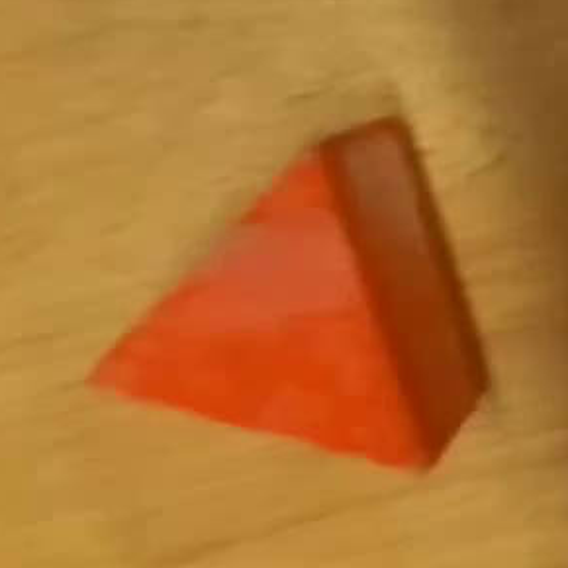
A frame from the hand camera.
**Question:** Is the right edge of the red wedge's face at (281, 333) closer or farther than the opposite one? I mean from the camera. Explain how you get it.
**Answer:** Normal (right, down, forward): (-0.33, 0.16, -0.93)
Result: Closer

